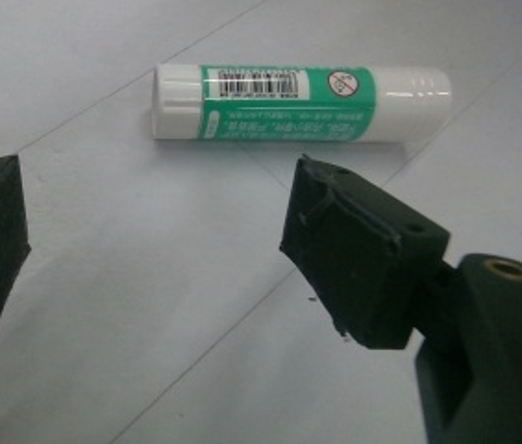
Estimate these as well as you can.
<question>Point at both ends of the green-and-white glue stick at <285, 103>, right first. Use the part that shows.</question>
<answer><449, 110> and <152, 97></answer>
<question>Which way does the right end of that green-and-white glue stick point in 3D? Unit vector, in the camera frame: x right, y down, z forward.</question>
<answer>x=0.94, y=0.03, z=0.34</answer>
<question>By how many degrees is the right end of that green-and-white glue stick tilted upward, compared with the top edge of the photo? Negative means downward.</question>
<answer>-3</answer>
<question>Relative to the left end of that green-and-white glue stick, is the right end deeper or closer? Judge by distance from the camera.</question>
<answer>deeper</answer>
